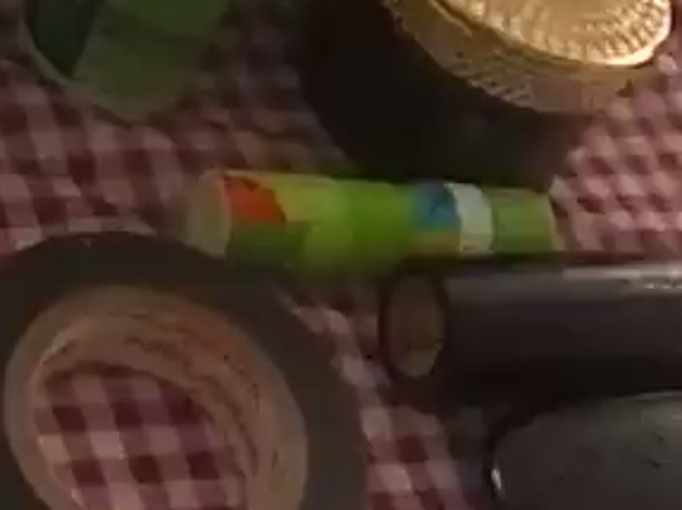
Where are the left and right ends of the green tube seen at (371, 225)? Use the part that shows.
(179, 224) and (561, 227)
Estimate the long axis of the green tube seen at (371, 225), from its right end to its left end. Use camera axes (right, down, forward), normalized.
(-0.87, 0.00, -0.50)
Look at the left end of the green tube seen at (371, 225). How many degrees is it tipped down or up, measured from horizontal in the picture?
0 deg.
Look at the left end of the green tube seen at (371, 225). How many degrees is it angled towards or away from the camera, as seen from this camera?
31 deg towards.
